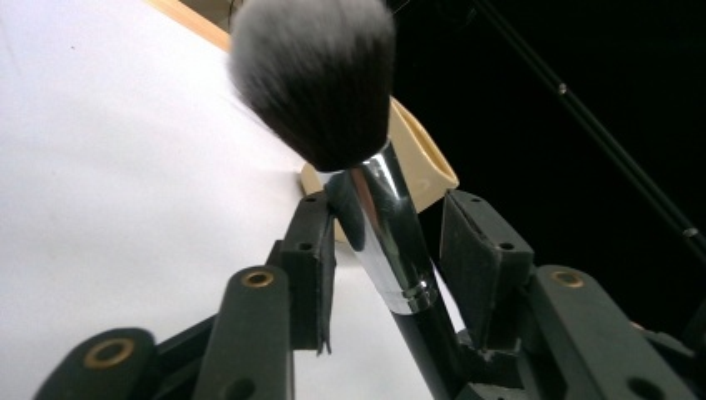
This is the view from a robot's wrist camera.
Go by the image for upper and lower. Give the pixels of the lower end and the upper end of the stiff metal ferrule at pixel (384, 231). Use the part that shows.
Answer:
(418, 311) and (352, 156)
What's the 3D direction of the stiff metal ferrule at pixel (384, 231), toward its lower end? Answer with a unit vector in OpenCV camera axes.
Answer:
(0.39, 0.86, 0.32)
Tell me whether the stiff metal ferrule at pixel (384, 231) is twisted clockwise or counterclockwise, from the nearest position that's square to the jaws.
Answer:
CCW
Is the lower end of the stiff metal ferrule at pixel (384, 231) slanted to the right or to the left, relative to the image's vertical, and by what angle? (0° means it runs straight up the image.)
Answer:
right by 23°
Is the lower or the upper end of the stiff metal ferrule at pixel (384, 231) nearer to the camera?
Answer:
upper
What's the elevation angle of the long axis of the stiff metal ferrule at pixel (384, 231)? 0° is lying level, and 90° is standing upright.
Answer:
18°
